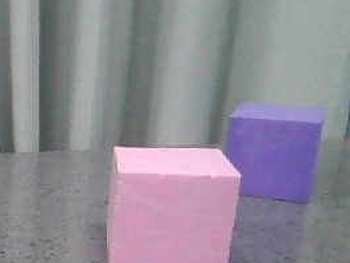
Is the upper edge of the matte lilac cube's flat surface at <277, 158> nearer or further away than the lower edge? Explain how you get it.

Normal (right, down, forward): x=-0.21, y=0.19, z=-0.96
Result: Nearer

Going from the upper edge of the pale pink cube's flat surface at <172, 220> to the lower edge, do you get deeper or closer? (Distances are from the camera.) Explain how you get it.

Normal (right, down, forward): x=0.10, y=0.22, z=-0.97
Result: Deeper

